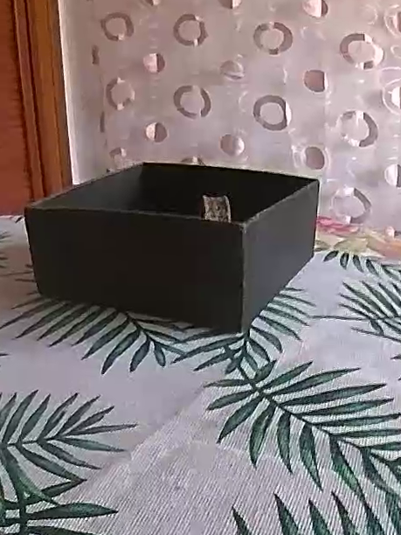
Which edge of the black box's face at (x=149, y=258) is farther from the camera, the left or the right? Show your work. Normal (right, down, forward): [-0.43, 0.36, -0.83]
Result: Left.
